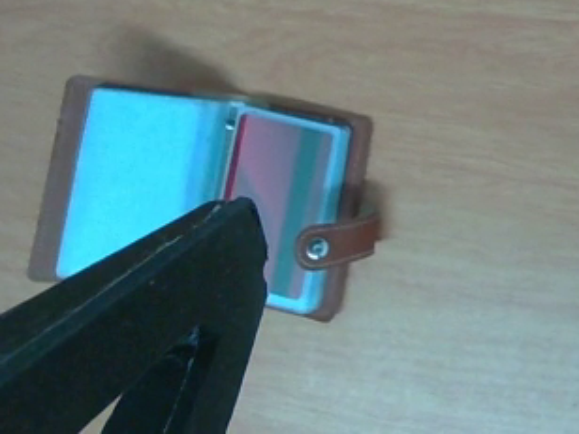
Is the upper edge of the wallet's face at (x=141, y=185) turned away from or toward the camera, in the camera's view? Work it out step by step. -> Normal (right, down, forward): [-0.27, 0.19, -0.94]
Result: toward
